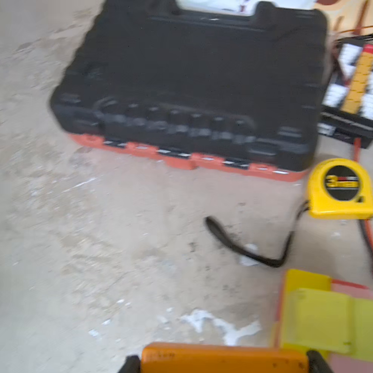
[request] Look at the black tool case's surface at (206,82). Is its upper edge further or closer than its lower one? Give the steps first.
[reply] Normal (right, down, forward): [-0.14, -0.50, -0.85]
Result: Further.
